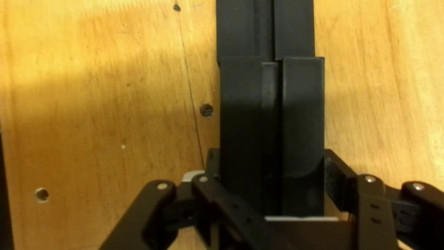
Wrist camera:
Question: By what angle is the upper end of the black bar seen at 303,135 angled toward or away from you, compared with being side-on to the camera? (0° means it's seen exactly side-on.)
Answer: 0 degrees

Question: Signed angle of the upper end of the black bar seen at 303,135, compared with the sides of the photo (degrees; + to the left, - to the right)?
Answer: 0

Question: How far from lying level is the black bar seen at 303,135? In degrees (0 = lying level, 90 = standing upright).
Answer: 1 degree

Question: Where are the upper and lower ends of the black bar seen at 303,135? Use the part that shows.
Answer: 302,56 and 303,216

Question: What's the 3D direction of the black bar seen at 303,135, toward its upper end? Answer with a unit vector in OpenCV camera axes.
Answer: (0.01, -1.00, 0.04)

